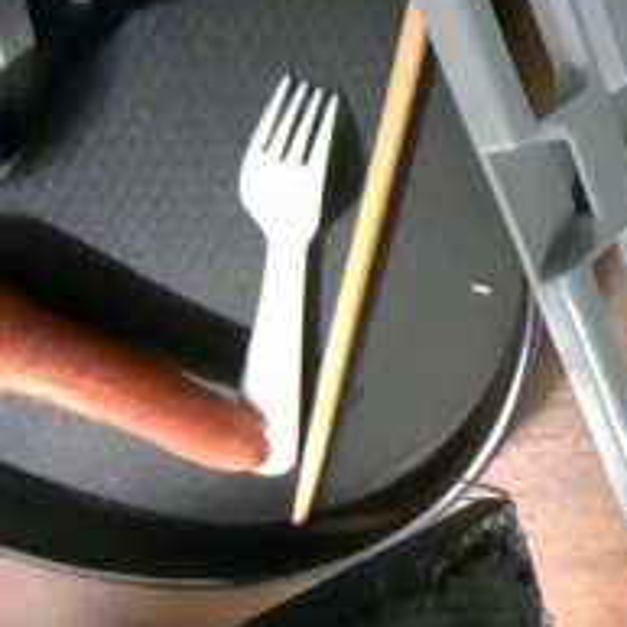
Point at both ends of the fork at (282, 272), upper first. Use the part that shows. (292, 76) and (272, 473)
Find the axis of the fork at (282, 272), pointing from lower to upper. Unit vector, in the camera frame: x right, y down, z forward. (0.02, -0.78, -0.62)
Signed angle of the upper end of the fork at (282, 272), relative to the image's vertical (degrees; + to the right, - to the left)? 3
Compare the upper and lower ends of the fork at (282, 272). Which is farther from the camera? Lower.
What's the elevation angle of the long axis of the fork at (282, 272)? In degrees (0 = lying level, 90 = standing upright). 1 degree.
